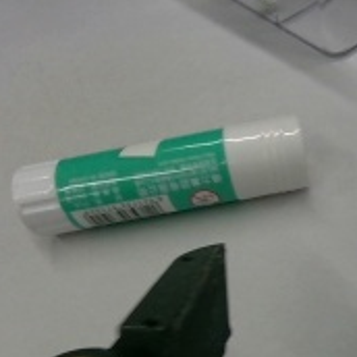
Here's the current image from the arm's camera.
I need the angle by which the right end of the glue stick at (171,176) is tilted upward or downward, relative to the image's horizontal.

up by 12 deg

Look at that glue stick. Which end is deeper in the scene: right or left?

left

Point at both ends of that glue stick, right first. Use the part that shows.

(305,148) and (16,208)

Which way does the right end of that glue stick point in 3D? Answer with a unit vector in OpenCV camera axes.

[0.95, -0.22, -0.22]

